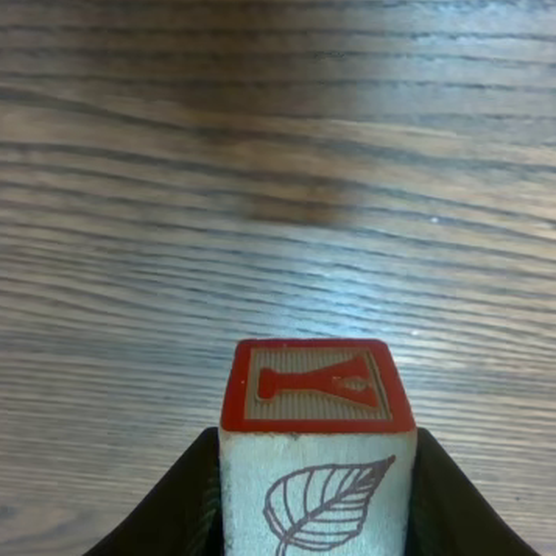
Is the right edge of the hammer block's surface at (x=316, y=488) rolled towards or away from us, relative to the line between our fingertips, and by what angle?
2° away.
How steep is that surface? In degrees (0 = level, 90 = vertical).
13°.
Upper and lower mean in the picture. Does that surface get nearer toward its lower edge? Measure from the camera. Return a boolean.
False
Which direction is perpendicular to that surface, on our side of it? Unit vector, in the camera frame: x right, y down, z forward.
(-0.03, 0.34, -0.94)
